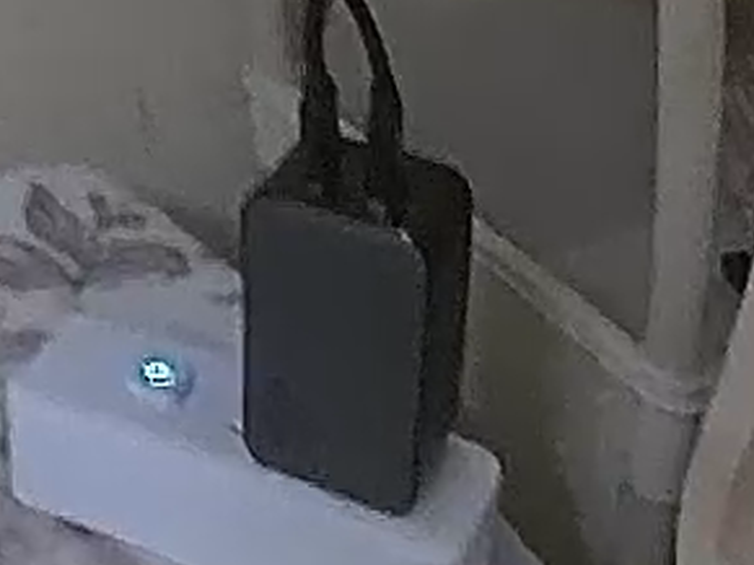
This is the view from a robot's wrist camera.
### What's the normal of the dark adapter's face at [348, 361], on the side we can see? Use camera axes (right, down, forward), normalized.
x=-0.22, y=0.47, z=-0.85

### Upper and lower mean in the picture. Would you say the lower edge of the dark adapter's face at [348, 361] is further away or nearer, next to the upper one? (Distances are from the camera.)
further away

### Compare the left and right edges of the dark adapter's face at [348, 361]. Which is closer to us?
the right edge

